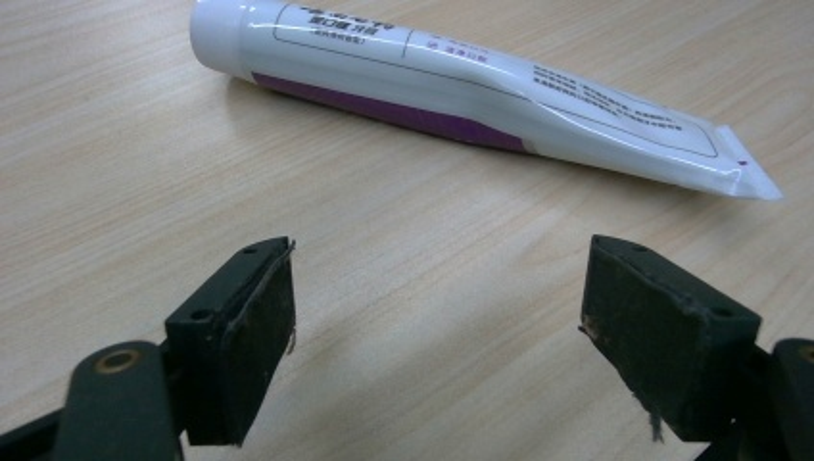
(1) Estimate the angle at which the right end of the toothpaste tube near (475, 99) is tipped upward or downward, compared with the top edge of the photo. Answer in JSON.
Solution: {"direction": "down", "degrees": 14}
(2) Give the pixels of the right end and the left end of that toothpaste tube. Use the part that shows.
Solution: (790, 179) and (191, 29)
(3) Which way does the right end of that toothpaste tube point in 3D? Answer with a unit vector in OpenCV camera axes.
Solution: (0.96, 0.26, -0.07)
